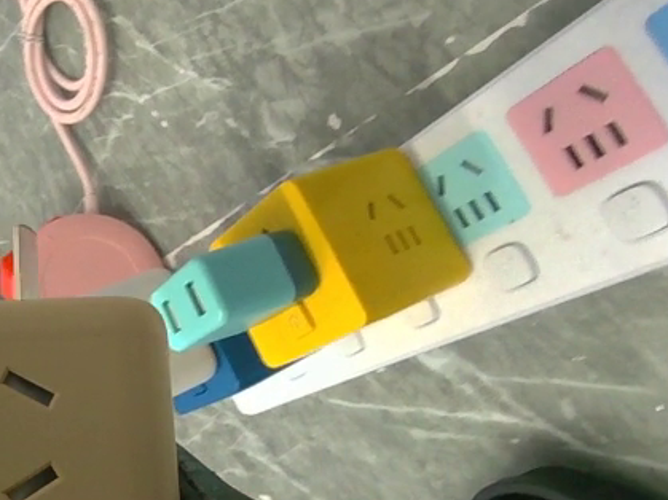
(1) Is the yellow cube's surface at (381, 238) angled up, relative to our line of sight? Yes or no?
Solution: yes
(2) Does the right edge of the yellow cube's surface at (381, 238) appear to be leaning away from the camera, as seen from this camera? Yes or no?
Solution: yes
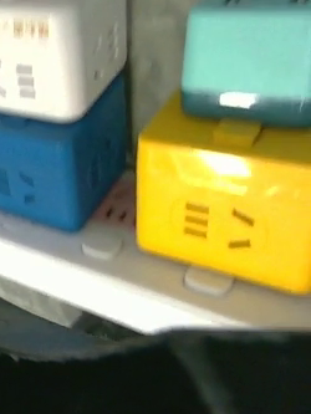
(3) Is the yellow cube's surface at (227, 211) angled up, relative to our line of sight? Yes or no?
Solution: no
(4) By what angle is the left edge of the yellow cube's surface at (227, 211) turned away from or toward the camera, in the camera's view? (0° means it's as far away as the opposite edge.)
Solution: 19° away
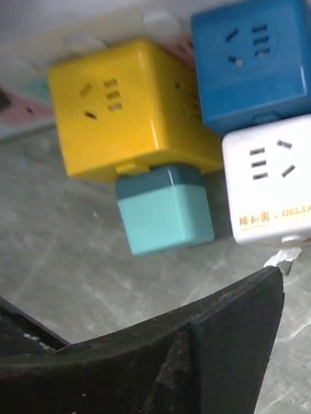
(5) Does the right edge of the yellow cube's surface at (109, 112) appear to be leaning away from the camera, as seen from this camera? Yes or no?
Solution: no
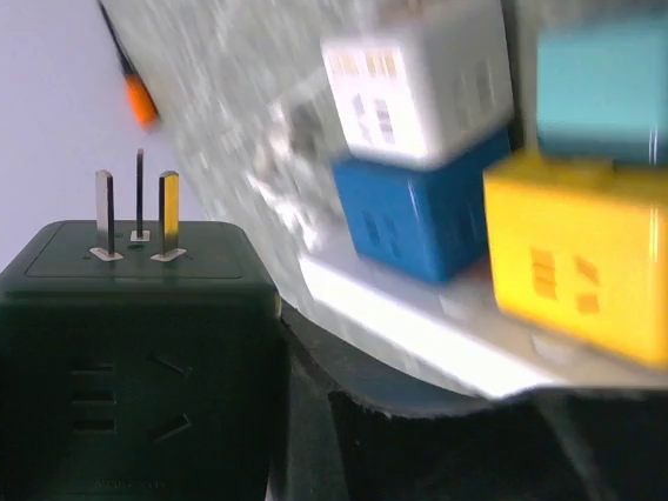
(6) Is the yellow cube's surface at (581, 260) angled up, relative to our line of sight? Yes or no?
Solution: no
